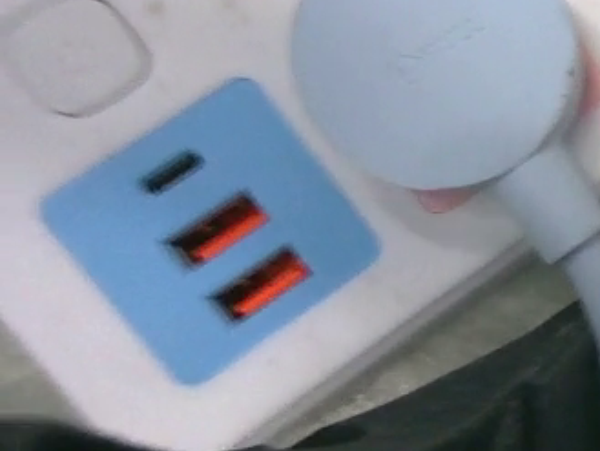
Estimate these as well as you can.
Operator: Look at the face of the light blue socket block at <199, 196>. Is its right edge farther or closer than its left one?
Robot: closer
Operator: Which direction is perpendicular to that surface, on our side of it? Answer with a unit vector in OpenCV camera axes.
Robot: (-0.38, 0.02, -0.93)
